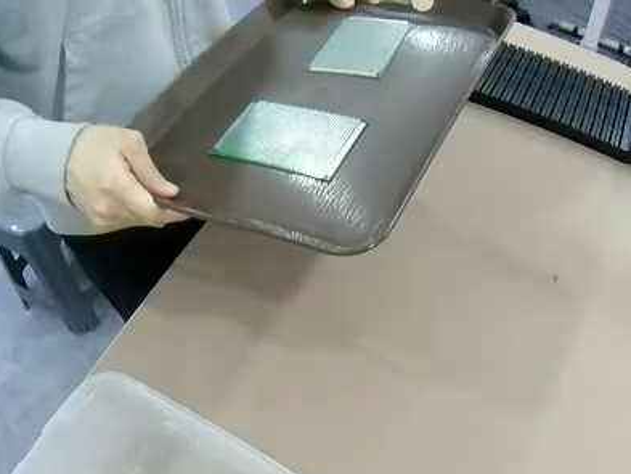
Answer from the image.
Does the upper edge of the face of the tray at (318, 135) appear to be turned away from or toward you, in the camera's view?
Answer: away
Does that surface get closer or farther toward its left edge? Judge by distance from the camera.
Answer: farther
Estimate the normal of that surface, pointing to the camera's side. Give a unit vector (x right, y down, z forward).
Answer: [-0.19, -0.64, -0.75]
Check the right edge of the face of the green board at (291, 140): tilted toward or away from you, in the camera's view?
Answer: toward
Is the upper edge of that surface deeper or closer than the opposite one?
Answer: deeper
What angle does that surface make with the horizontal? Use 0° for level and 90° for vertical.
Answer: 10 deg
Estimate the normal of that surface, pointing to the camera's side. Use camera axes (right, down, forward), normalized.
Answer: [-0.19, -0.63, -0.75]
